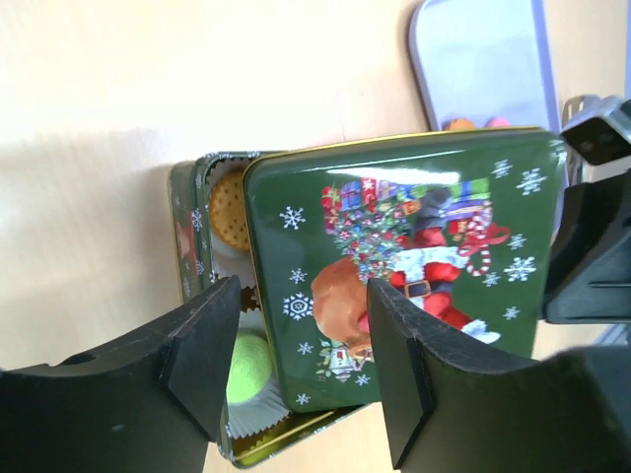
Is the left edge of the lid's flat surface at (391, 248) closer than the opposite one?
yes
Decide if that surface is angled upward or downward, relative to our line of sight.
down
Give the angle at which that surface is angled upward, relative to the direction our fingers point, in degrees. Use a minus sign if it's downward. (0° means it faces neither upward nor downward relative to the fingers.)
30
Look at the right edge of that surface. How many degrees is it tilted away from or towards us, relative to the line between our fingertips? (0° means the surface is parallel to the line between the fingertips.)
7° away
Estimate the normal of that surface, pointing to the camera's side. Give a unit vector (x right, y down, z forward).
[0.12, 0.34, -0.93]
